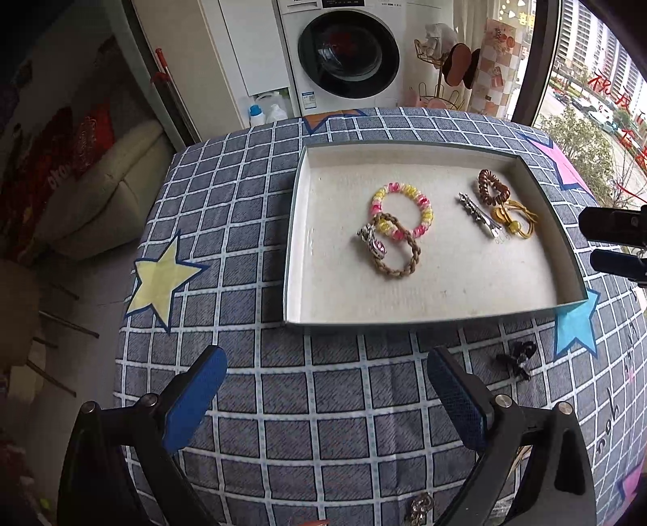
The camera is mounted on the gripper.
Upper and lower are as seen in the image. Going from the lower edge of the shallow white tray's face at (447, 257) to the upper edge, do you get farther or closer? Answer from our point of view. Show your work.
Normal (right, down, forward): [-0.13, -0.49, -0.86]
Result: farther
